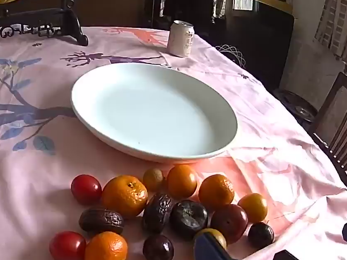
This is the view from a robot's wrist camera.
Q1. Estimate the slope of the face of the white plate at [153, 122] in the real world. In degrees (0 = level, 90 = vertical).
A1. 1°

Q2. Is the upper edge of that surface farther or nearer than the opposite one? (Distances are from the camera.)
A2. farther

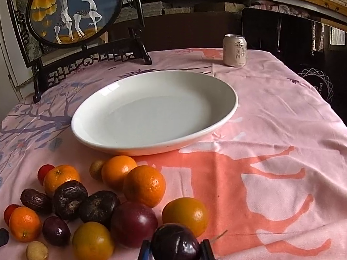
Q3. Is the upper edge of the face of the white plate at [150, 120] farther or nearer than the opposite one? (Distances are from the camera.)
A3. farther

